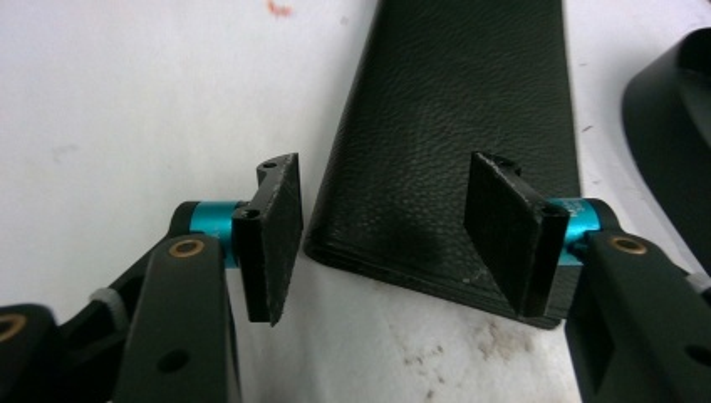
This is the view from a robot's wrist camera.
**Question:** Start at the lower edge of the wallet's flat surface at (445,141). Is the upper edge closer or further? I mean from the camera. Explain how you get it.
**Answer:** Normal (right, down, forward): (0.25, -0.39, -0.88)
Result: further

